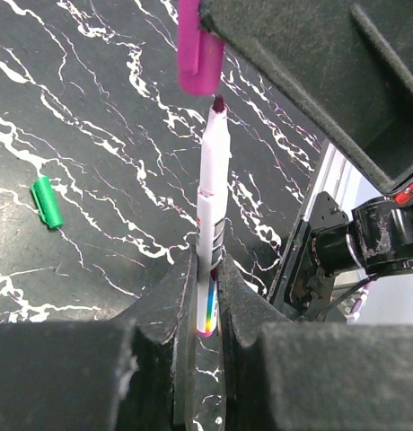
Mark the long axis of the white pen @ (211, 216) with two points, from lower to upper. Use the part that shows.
(203, 336) and (218, 96)

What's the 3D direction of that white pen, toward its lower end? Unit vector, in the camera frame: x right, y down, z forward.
x=-0.04, y=0.75, z=0.66

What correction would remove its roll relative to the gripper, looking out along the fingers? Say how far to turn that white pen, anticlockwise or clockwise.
Turn it 3 deg anticlockwise.

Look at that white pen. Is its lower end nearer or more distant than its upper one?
More distant.

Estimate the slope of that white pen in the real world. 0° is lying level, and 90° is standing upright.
48 deg.

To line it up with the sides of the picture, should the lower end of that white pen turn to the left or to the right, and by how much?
Turn it 3 deg right.

